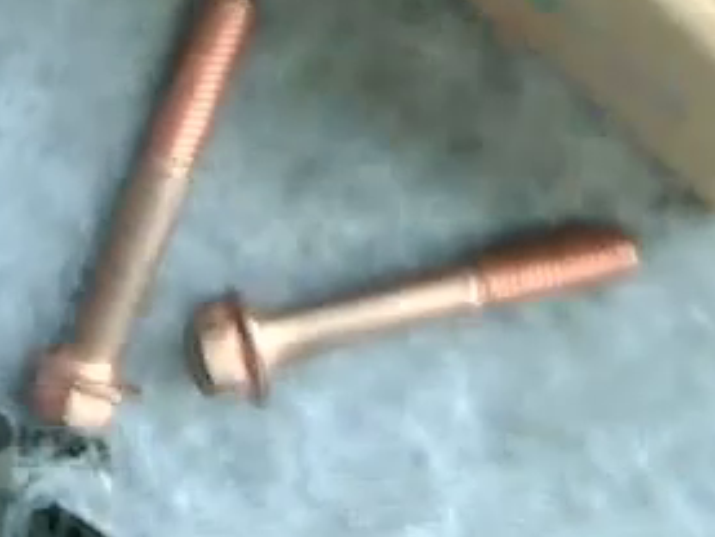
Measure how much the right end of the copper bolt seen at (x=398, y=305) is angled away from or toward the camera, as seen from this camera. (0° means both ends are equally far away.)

23° away from the camera.

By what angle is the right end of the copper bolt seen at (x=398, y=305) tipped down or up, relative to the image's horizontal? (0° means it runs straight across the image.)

15° up.

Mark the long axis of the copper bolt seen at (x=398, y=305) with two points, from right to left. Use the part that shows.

(x=635, y=240) and (x=189, y=363)

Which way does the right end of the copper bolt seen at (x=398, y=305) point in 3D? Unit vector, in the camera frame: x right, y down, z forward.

x=0.90, y=-0.25, z=0.36

